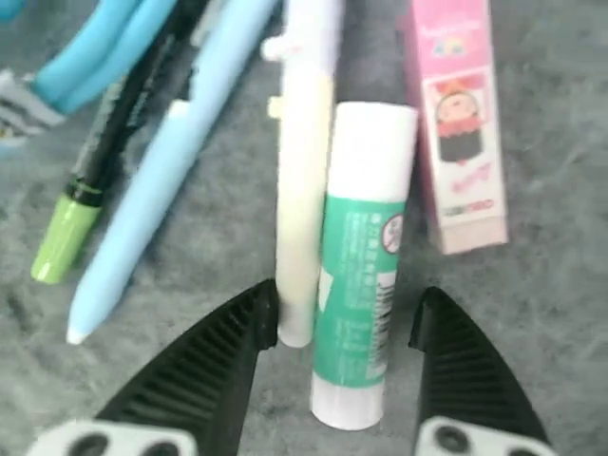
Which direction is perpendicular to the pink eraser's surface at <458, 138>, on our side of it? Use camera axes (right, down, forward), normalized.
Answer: (-0.08, 0.19, -0.98)
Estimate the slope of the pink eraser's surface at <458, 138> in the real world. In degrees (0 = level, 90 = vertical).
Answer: 1 degree
